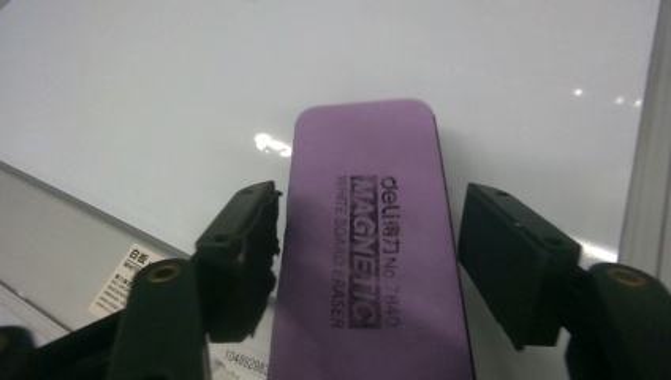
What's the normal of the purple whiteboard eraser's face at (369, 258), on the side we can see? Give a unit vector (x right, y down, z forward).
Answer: (-0.14, -0.40, -0.90)
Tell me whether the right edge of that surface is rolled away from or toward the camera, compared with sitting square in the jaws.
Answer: Toward.
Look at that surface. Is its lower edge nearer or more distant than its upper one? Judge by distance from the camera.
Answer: Nearer.
